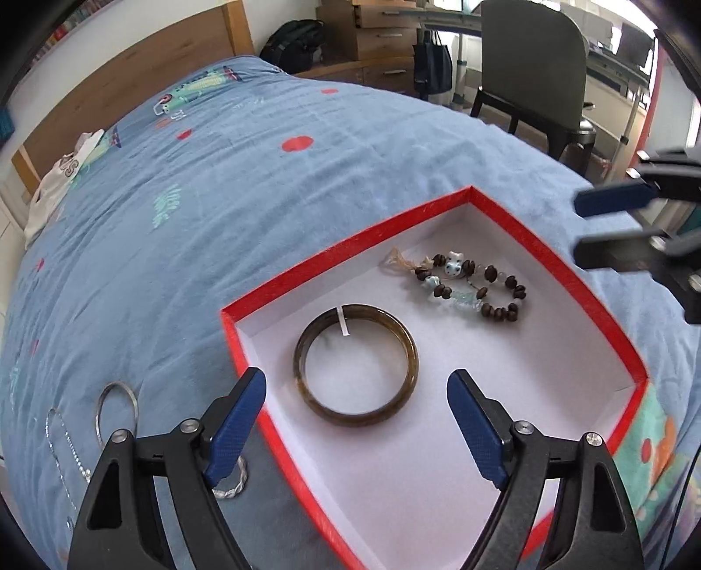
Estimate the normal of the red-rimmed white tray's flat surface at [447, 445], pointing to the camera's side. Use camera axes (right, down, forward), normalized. [-0.09, -0.52, -0.85]
